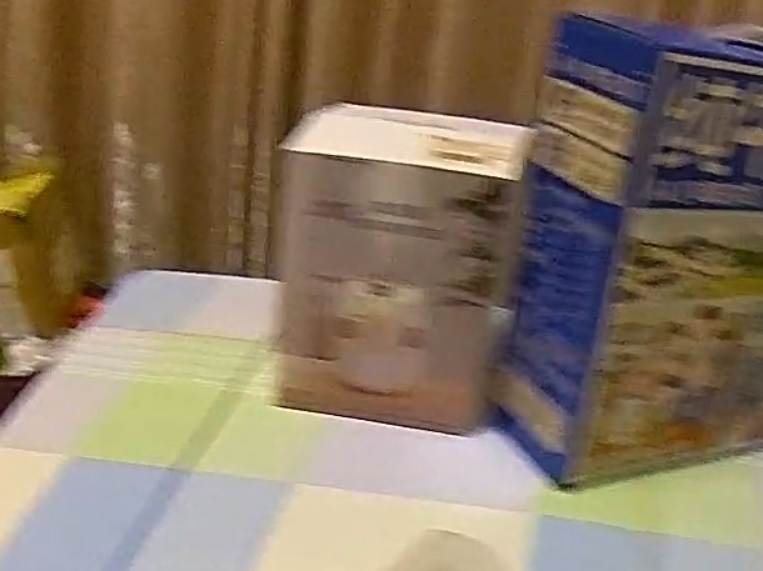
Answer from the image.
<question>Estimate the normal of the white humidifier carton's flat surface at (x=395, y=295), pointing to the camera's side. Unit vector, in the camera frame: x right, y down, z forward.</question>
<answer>[-0.20, 0.38, -0.90]</answer>
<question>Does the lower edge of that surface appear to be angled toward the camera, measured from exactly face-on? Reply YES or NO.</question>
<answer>NO</answer>
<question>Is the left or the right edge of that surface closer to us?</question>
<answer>right</answer>
